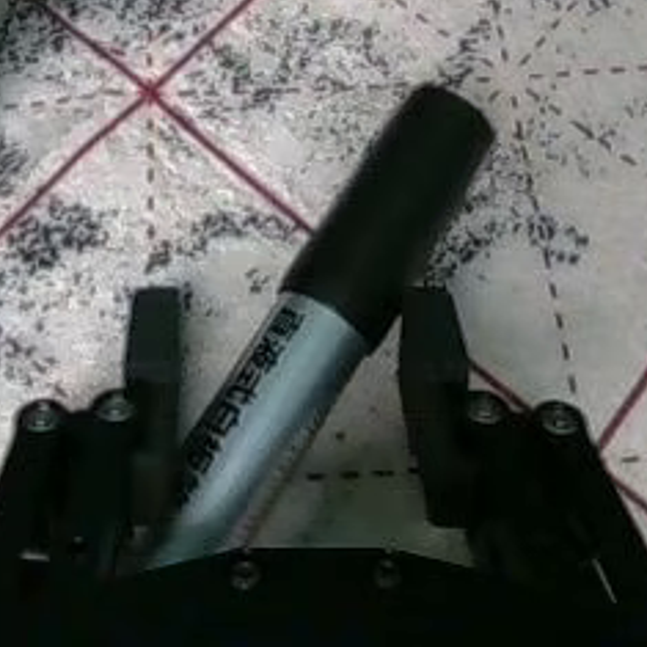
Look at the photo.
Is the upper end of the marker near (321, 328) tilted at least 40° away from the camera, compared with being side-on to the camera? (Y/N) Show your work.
Ends: upper (461, 99); lower (166, 580)
Axis, lower to upper (right, down, forward): [0.52, -0.81, 0.26]
Result: N
